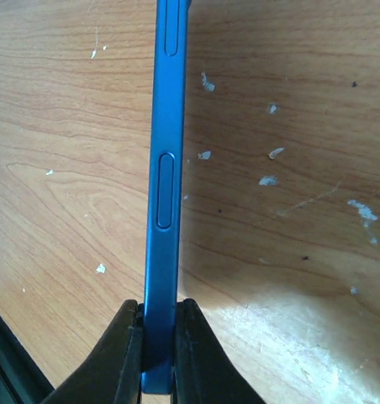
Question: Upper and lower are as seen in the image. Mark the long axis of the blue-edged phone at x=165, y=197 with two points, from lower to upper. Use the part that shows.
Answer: x=157, y=393 and x=172, y=0

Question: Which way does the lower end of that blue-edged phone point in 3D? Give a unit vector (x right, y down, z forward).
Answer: x=-0.04, y=1.00, z=-0.04

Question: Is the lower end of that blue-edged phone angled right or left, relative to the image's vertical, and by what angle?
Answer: 2 degrees left

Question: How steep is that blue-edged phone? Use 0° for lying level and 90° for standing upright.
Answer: 2 degrees

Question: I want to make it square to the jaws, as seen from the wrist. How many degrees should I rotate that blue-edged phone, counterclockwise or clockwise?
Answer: turn it 3 degrees counterclockwise

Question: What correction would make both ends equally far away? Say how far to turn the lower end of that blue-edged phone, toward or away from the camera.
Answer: turn it 4 degrees away from the camera

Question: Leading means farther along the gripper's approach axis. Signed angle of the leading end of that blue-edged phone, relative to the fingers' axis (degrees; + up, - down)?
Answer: 60

